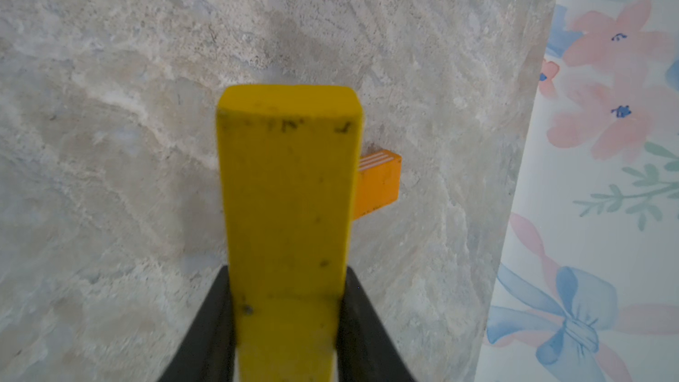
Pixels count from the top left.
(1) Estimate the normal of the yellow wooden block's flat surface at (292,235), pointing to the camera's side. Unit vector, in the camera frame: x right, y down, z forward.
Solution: (0.17, 0.55, -0.82)
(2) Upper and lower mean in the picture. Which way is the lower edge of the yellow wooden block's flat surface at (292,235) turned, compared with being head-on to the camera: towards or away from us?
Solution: Away from us
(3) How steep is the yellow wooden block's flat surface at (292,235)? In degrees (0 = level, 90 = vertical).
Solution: 32°
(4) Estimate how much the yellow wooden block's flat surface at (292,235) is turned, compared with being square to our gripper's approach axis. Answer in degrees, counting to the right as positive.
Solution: 2
